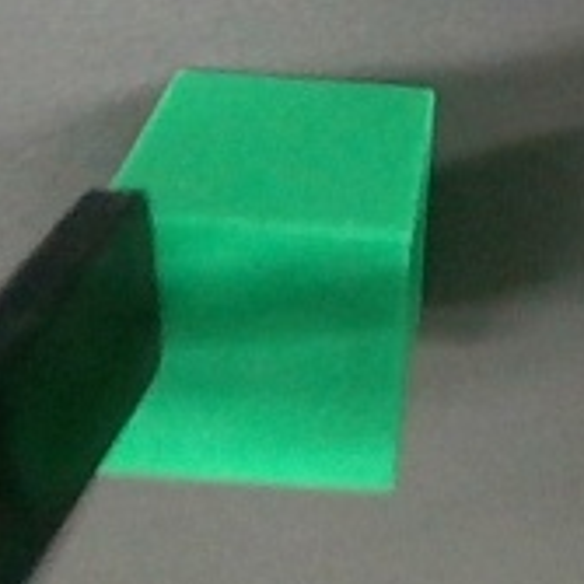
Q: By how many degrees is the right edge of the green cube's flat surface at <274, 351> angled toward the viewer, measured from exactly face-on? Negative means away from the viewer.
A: 12
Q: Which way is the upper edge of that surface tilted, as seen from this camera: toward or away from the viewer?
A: Toward
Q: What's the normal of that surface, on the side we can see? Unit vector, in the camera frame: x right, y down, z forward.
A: x=-0.17, y=0.49, z=-0.85
